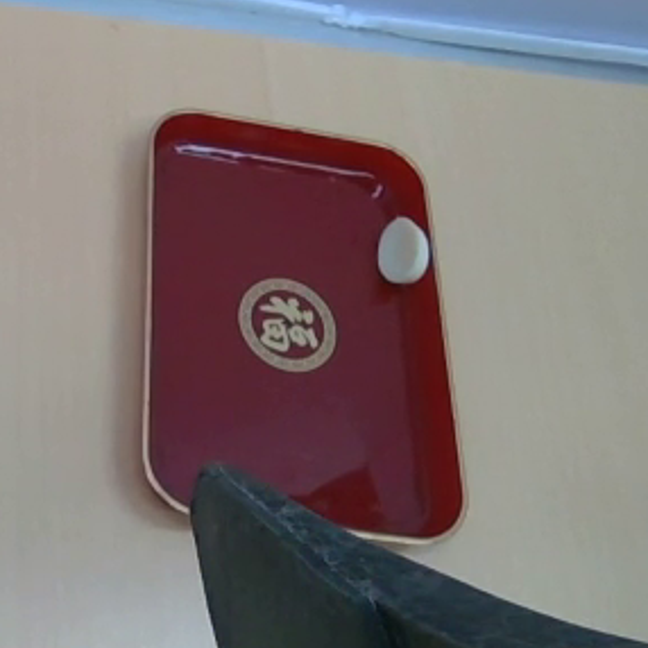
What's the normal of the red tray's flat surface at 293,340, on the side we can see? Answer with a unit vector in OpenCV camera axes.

x=0.46, y=-0.43, z=-0.78

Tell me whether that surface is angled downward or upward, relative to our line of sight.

Up.

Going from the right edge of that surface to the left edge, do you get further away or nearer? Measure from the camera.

Nearer.

